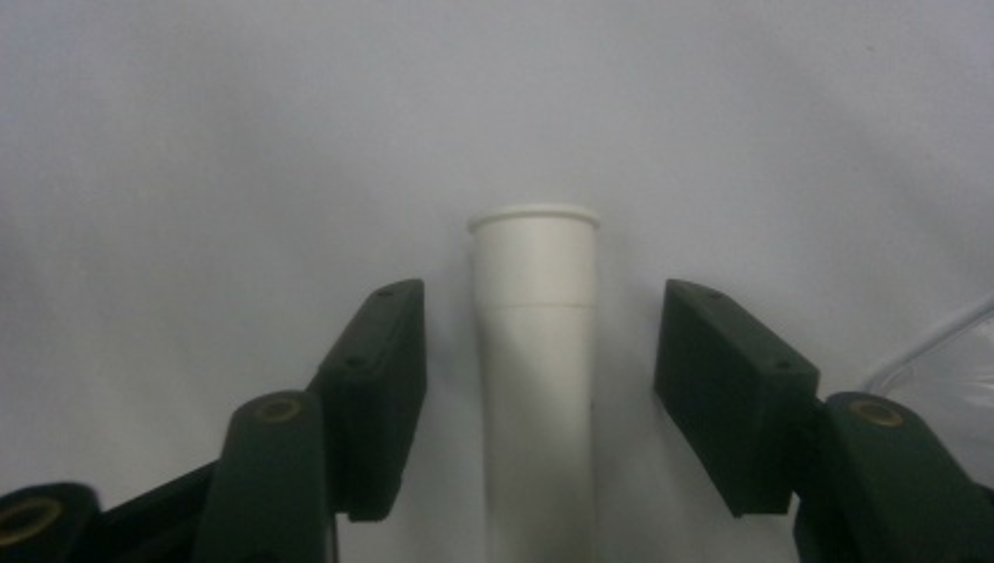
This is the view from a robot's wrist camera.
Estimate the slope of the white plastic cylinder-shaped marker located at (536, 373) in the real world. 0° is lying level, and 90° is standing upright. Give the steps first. Ends: upper (530, 205); lower (543, 562)
Axis, lower to upper (right, down, forward): x=-0.03, y=-1.00, z=0.04
Up: x=-0.11, y=-0.16, z=-0.98
Result: 7 degrees
